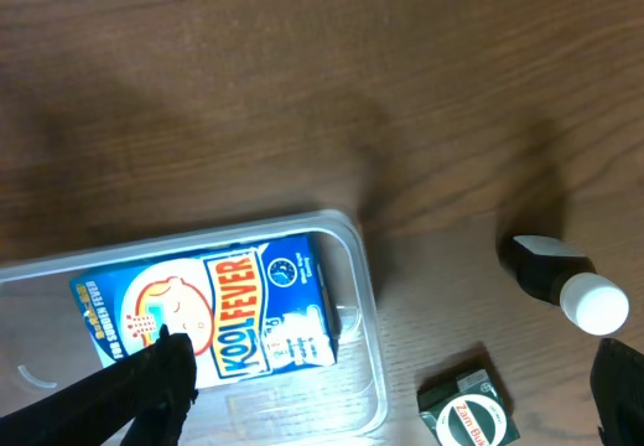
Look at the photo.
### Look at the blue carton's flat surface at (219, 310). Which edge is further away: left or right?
left

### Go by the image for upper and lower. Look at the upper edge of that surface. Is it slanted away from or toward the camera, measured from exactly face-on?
toward

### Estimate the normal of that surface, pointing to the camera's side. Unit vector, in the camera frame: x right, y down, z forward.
(-0.14, 0.17, -0.98)

